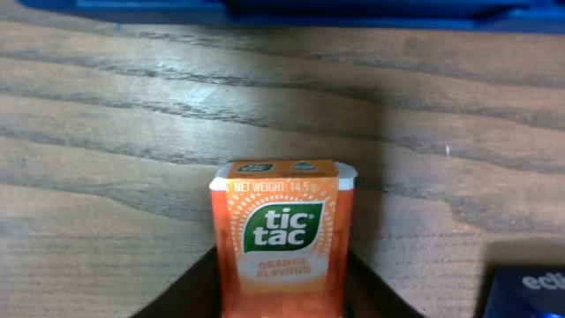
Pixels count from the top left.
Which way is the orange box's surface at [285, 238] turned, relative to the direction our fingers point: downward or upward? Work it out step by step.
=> Normal (right, down, forward): (0.01, 0.21, -0.98)
Fingers: (0.05, -0.45, 0.89)
Result: Upward
